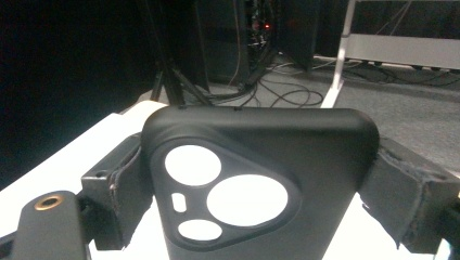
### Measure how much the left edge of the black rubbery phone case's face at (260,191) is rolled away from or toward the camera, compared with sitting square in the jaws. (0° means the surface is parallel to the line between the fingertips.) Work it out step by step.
Normal (right, down, forward): (0.02, 0.44, -0.90)
Line between the fingertips: (1.00, 0.01, 0.01)
Result: toward the camera by 1 degree

